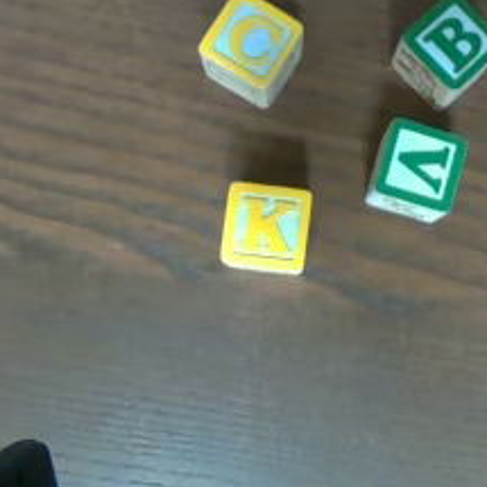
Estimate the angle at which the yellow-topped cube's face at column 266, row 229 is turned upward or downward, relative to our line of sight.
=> 5 deg up
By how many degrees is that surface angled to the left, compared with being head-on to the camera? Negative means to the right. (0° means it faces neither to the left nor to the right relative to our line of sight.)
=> 2
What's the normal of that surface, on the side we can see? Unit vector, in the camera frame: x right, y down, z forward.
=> [-0.07, -0.07, -1.00]
